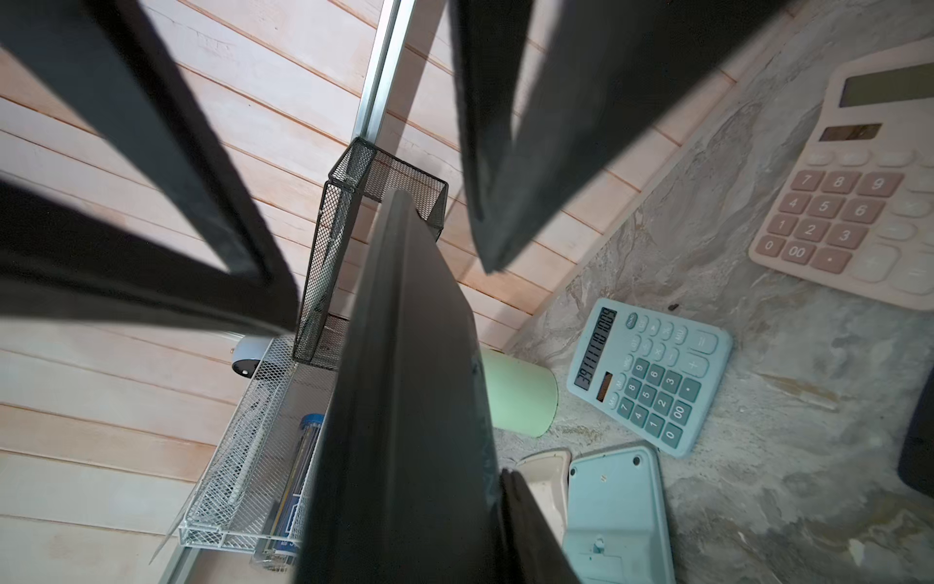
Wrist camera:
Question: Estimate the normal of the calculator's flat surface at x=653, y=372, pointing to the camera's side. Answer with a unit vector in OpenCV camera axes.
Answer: [-0.84, -0.31, -0.44]

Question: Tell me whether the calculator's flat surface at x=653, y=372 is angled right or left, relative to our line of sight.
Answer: left

